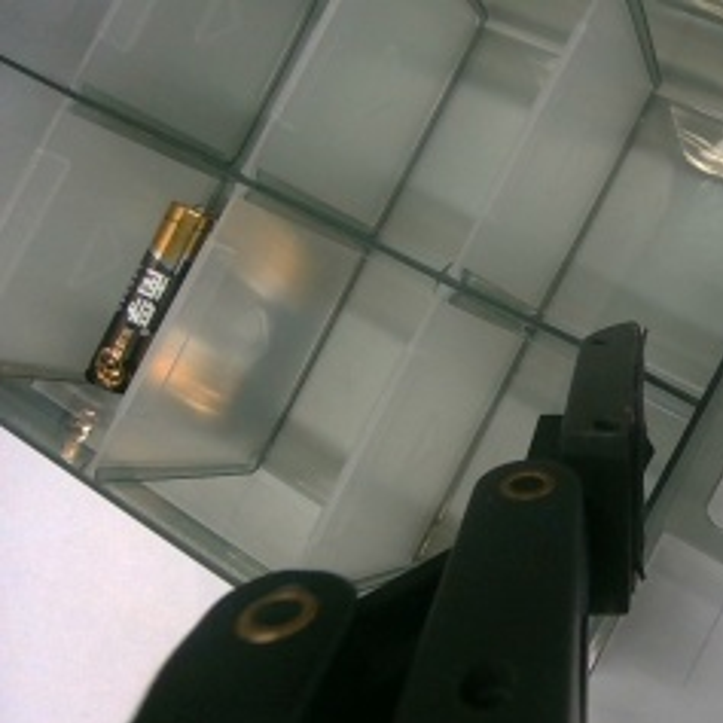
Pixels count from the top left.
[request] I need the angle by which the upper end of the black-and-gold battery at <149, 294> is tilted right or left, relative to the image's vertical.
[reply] 27° right
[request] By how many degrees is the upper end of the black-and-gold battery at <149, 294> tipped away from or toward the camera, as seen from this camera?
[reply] 7° toward
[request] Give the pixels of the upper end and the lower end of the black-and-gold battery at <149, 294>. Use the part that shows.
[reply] <195, 206> and <101, 387>
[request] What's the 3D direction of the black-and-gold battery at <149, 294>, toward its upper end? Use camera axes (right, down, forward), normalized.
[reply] (0.41, -0.90, -0.10)
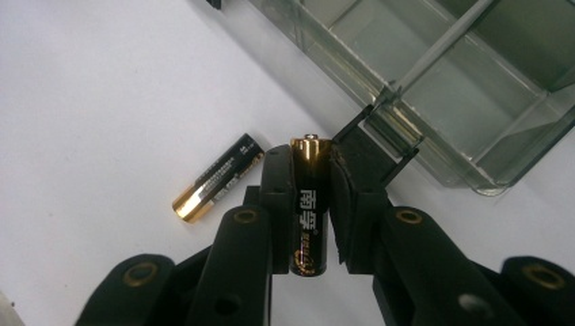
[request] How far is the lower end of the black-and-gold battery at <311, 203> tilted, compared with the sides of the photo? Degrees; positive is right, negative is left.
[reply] -1
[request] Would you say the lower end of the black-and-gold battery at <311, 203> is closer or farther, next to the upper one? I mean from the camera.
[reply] farther
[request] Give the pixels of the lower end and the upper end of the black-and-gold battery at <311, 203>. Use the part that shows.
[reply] <309, 276> and <312, 135>
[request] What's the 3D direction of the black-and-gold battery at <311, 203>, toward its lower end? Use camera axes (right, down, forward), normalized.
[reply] (-0.01, 0.99, 0.12)
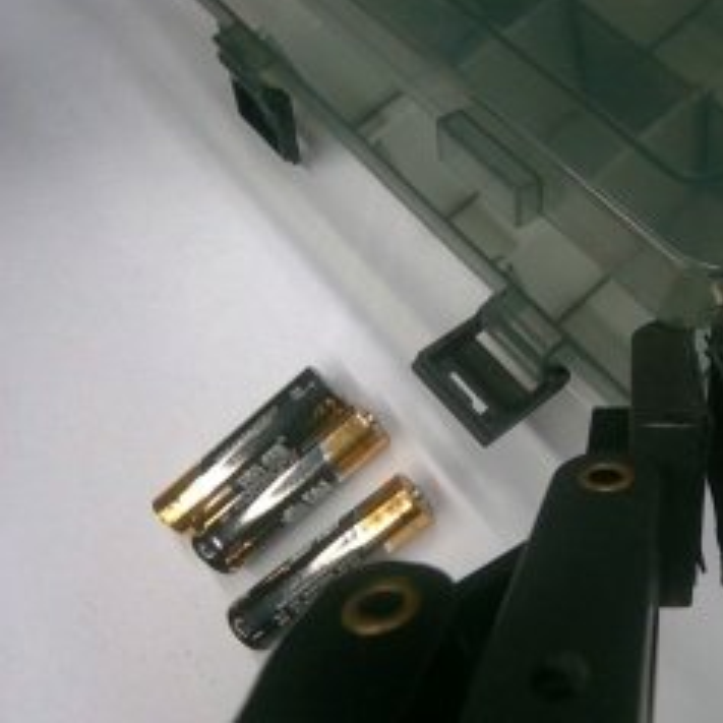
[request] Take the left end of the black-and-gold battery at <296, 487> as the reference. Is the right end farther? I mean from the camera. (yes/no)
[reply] no
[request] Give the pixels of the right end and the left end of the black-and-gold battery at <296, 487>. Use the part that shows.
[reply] <377, 423> and <203, 560>
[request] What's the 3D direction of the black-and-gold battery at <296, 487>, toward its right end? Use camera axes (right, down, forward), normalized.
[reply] (0.76, -0.63, -0.13)
